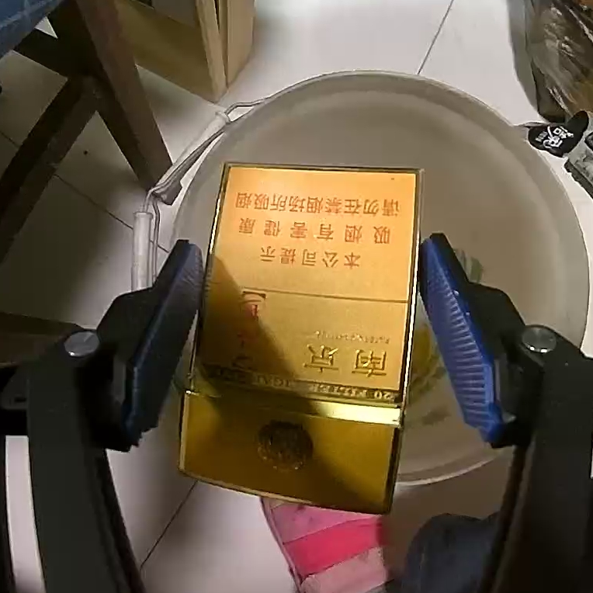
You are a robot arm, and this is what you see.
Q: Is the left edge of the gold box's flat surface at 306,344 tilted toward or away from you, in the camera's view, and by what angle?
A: 12° away
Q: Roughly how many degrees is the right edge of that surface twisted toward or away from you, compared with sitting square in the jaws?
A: 12° toward
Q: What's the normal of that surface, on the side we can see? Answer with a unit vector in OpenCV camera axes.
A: [-0.23, -0.22, -0.95]
